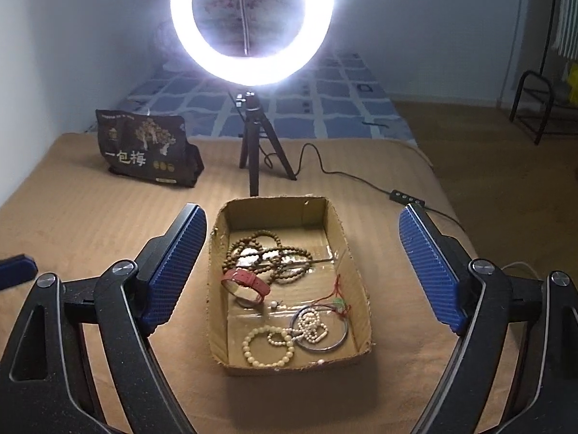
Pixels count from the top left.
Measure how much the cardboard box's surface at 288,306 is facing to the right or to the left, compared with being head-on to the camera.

0°

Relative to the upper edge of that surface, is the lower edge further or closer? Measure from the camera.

closer

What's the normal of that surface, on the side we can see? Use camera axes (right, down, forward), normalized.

[0.00, -0.70, -0.71]

